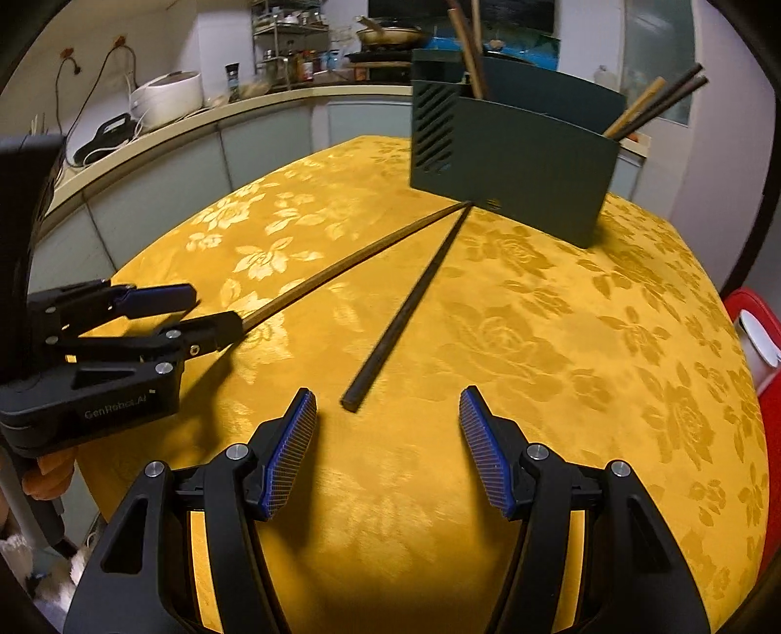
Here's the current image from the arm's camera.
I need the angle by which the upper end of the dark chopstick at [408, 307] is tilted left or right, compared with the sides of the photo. 31 degrees right
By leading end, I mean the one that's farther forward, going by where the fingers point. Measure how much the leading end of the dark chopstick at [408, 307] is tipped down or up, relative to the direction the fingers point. 30 degrees up
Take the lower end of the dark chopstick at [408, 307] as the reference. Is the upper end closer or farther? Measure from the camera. Farther
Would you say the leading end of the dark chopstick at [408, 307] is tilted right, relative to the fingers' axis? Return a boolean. True
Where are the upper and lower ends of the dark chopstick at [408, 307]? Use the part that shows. [470, 204] and [346, 410]
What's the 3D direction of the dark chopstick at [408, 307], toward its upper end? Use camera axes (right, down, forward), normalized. (0.41, -0.63, 0.65)
